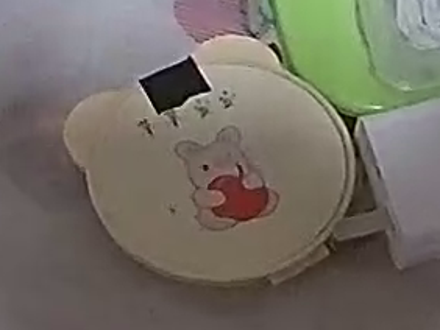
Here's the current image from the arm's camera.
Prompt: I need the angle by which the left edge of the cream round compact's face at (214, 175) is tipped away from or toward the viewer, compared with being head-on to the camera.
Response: away from the viewer by 3°

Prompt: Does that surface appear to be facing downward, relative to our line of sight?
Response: nope

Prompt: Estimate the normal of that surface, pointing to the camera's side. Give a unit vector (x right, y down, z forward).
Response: x=-0.05, y=-0.31, z=-0.95

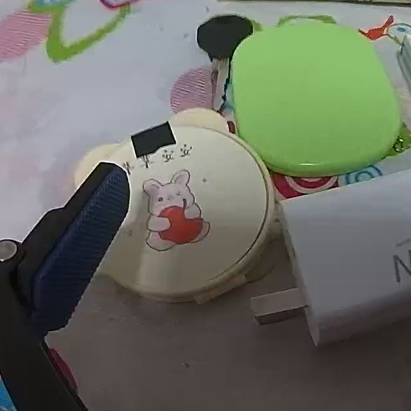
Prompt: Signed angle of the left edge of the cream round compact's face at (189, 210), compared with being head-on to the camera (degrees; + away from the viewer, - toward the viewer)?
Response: 13

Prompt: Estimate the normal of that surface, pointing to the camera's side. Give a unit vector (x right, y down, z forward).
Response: x=-0.17, y=-0.47, z=-0.87

